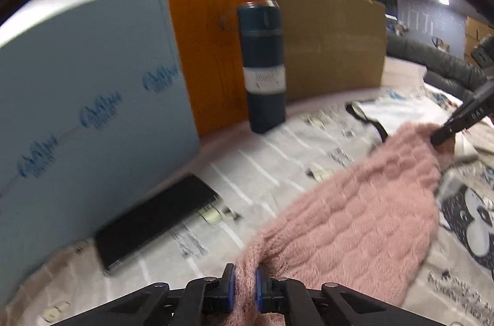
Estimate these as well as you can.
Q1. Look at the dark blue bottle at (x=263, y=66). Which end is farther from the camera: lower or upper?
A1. lower

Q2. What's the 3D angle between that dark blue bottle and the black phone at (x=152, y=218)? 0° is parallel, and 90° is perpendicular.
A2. 90°

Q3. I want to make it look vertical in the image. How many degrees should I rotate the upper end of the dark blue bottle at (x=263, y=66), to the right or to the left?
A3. turn it 5° right

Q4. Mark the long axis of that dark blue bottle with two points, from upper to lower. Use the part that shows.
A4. (x=256, y=0) and (x=268, y=133)

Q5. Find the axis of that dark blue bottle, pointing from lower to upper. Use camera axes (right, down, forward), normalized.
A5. x=-0.11, y=-0.81, z=-0.57

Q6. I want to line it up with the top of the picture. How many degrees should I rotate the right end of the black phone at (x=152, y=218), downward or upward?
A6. turn it 33° down

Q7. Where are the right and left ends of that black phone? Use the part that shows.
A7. (x=210, y=181) and (x=96, y=256)

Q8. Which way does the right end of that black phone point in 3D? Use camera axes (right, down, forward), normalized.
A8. x=0.76, y=-0.44, z=0.48

